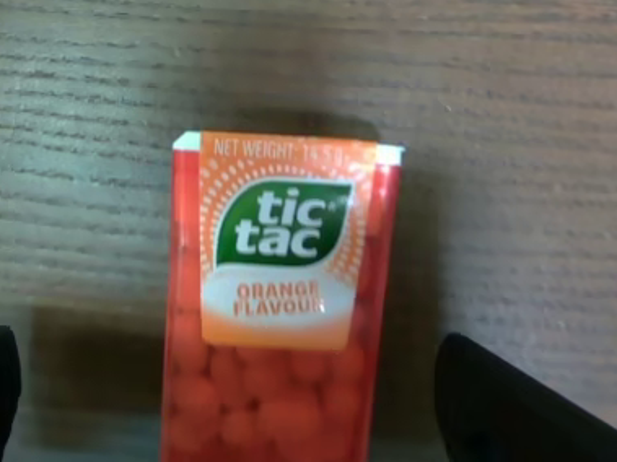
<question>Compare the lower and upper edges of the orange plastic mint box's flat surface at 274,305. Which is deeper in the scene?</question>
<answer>lower</answer>
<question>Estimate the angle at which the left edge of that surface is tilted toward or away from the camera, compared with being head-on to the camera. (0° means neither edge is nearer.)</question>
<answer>5° toward</answer>
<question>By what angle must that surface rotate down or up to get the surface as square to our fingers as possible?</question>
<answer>turn it 22° down</answer>
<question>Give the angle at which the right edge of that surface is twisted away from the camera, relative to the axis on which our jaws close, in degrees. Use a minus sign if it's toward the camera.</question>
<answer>2</answer>
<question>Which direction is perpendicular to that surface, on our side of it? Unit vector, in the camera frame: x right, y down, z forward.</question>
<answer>[0.15, 0.20, -0.97]</answer>
